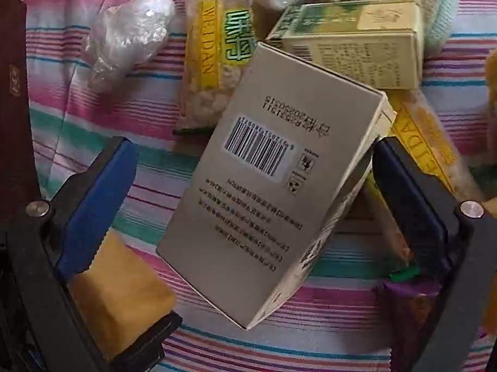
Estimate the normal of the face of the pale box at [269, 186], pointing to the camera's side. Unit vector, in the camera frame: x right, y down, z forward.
[-0.50, 0.03, -0.87]

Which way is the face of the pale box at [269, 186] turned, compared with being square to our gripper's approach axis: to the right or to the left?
To the left.

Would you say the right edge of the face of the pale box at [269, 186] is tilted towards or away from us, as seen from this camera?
Towards us.

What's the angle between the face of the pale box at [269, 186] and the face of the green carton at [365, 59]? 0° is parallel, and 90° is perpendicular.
54 deg.

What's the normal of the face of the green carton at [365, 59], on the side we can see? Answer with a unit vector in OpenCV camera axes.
[-0.44, 0.81, -0.39]

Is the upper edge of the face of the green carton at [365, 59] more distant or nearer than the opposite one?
Nearer.

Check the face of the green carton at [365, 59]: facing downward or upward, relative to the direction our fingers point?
Downward.

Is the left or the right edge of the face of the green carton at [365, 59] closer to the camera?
The right edge.

